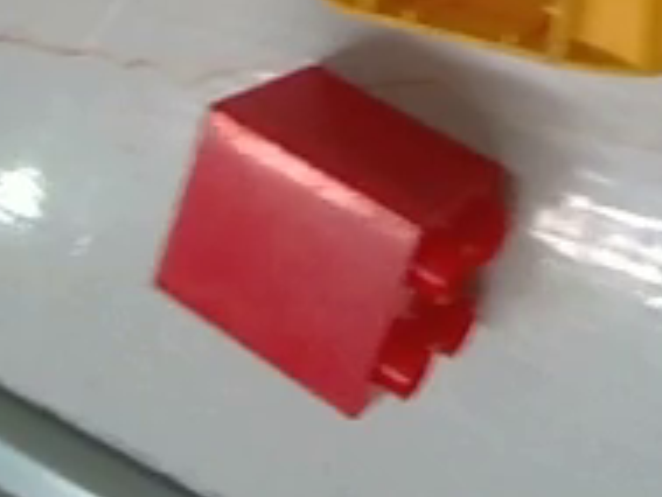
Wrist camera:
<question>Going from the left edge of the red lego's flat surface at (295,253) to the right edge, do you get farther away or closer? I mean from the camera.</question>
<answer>Closer</answer>
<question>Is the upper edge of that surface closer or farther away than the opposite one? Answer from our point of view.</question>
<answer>Closer</answer>
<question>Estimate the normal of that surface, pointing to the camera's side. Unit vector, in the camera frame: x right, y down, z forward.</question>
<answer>[-0.48, 0.29, -0.83]</answer>
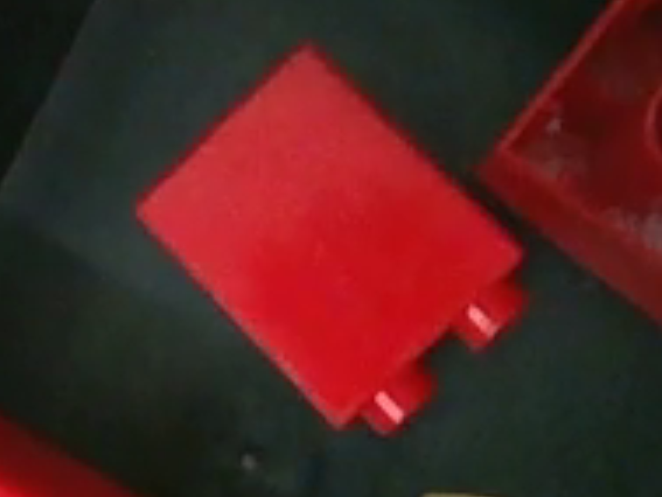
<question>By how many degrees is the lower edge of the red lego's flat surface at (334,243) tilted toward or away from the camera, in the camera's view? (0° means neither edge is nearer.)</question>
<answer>3° toward</answer>
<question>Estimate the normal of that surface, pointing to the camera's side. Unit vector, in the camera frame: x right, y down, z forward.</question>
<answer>[-0.02, -0.04, -1.00]</answer>
